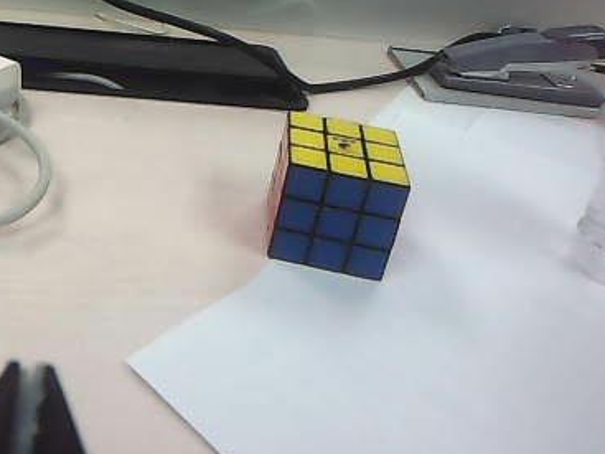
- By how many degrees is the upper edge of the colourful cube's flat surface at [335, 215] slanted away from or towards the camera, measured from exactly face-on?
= towards the camera by 35°
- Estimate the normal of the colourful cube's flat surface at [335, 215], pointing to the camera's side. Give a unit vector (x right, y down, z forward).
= [0.03, 0.59, -0.81]
